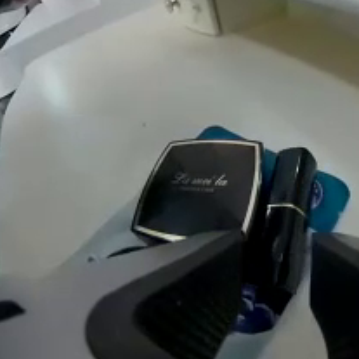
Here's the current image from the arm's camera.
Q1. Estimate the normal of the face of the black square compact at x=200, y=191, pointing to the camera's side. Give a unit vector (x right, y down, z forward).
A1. [-0.36, -0.56, -0.74]

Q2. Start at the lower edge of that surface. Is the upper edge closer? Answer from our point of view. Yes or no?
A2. No.

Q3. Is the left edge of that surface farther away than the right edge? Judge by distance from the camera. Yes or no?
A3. Yes.

